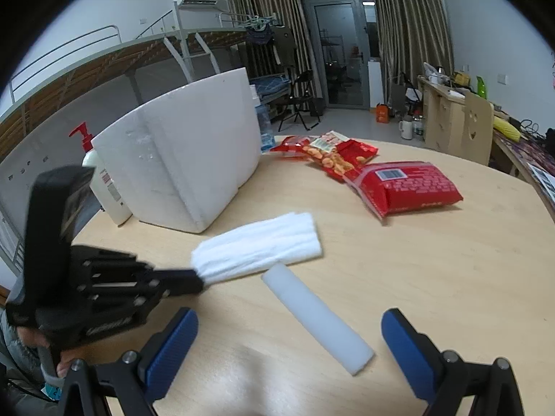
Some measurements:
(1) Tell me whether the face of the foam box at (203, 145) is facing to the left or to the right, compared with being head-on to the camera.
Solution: right
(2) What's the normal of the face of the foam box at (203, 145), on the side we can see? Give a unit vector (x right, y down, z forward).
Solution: (0.90, 0.12, -0.43)
